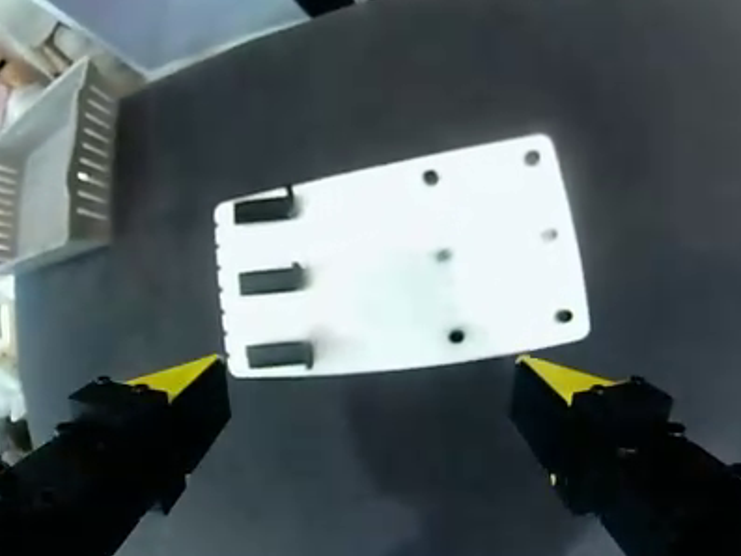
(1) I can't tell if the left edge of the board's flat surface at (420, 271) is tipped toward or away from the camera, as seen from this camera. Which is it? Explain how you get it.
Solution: Normal (right, down, forward): (-0.28, -0.04, -0.96)
Result: Away
